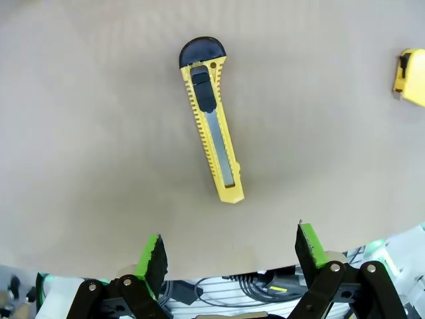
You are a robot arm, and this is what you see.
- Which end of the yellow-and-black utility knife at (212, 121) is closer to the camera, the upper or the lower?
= upper
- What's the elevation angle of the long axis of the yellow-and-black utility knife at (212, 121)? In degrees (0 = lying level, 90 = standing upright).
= 2°
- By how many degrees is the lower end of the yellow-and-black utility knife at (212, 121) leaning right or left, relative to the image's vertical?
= right by 13°
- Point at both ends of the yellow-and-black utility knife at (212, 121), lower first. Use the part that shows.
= (231, 203) and (192, 39)
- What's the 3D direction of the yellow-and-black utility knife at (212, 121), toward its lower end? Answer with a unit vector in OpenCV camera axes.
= [0.22, 0.90, 0.38]
